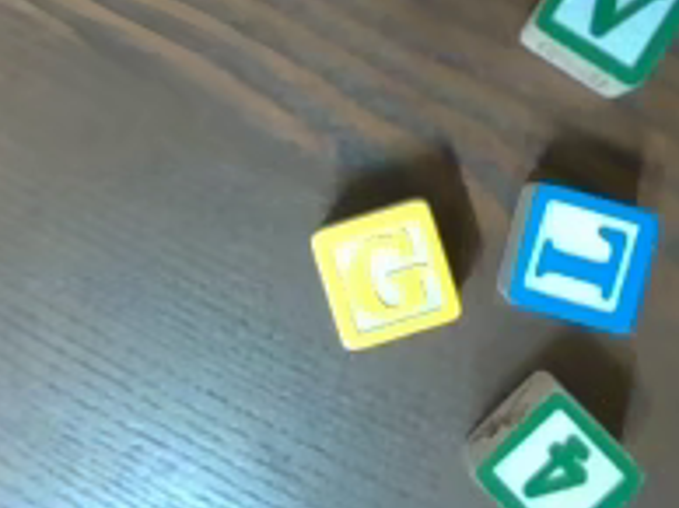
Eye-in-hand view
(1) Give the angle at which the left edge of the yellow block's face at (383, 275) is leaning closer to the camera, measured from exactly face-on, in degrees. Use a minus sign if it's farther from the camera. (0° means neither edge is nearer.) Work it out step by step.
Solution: Normal (right, down, forward): [-0.05, 0.10, -0.99]
Result: -1
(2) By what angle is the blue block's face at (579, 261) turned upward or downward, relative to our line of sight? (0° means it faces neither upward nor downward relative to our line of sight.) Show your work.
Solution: Normal (right, down, forward): [-0.03, 0.08, -1.00]
Result: down by 5 deg
